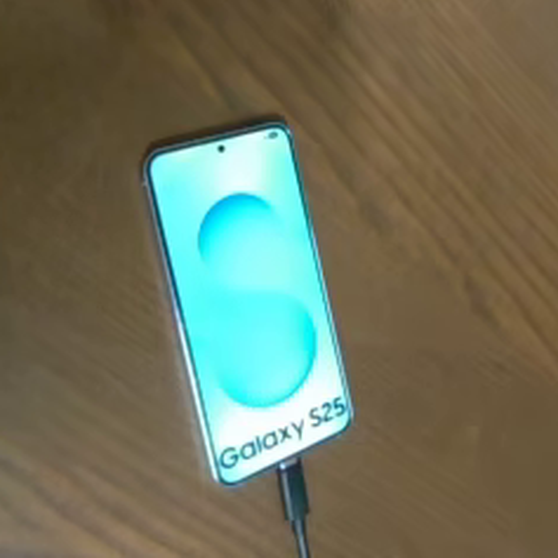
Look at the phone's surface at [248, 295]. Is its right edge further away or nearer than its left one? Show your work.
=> Normal (right, down, forward): [0.46, 0.09, -0.88]
Result: Further away.
